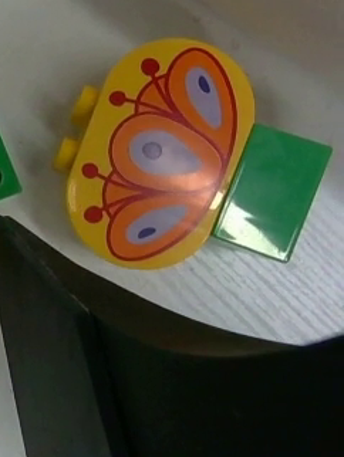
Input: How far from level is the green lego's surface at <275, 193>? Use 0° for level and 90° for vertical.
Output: 0°
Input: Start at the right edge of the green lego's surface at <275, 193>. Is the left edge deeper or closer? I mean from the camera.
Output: Closer
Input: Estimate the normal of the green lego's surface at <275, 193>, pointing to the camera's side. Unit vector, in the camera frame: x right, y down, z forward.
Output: [0.25, 0.05, -0.97]
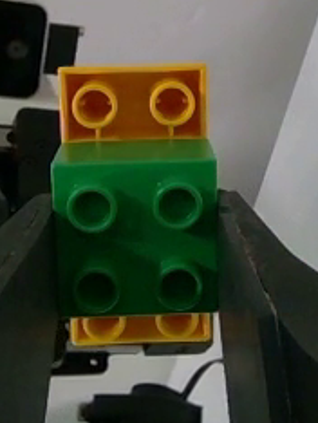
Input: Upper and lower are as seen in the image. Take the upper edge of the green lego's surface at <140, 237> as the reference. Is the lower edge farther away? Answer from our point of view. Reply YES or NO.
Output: YES
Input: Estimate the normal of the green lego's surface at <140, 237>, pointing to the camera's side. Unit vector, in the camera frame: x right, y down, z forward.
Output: [0.01, 0.26, -0.97]
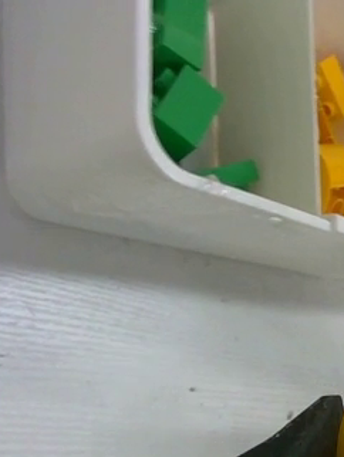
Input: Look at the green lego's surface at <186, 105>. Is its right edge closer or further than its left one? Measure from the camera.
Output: Further
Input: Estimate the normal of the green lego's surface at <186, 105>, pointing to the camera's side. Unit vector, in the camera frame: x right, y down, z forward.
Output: [0.49, -0.28, -0.82]
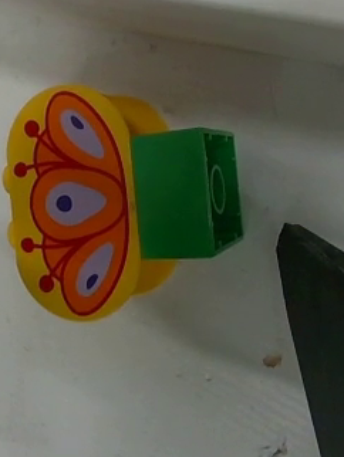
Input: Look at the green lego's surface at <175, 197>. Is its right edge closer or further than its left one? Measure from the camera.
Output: Closer
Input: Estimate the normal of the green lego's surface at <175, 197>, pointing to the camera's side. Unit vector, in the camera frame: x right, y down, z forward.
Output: [-0.33, 0.12, -0.94]
